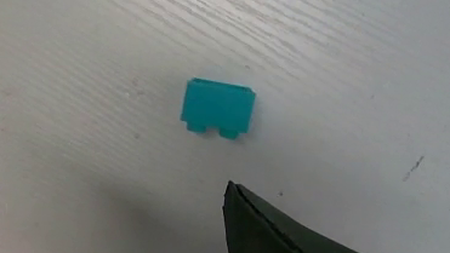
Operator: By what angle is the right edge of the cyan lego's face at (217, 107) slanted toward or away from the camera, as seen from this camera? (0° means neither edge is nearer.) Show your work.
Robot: Normal (right, down, forward): [0.00, 0.14, -0.99]
Result: 1° toward
